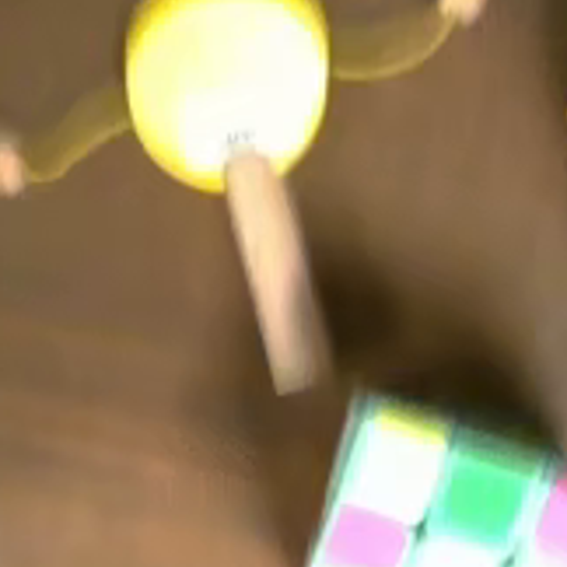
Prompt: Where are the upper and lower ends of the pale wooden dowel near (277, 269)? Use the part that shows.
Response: (244, 150) and (308, 388)

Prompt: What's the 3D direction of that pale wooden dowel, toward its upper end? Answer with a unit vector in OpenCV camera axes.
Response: [-0.26, -0.96, 0.05]

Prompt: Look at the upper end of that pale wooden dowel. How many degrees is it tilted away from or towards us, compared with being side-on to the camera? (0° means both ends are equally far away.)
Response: Away by 4°

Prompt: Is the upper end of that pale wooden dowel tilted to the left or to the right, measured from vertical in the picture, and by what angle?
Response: Left by 15°

